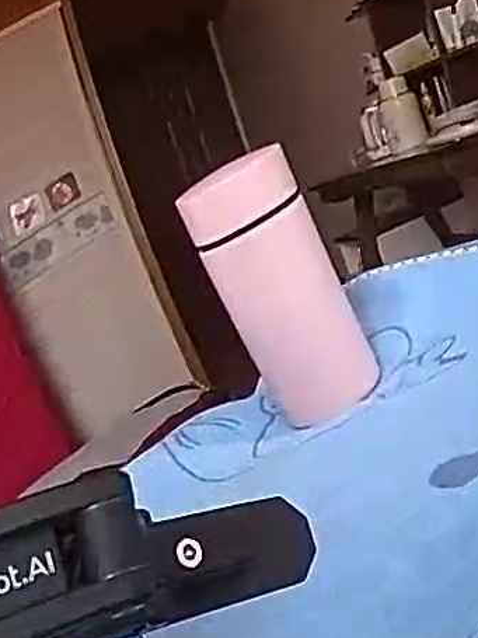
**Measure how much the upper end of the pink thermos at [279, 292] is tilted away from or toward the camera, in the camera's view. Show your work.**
Ends: upper [225, 164]; lower [340, 419]
Axis, lower to upper (right, down, forward): x=-0.46, y=-0.85, z=-0.26
Result: toward the camera by 15°

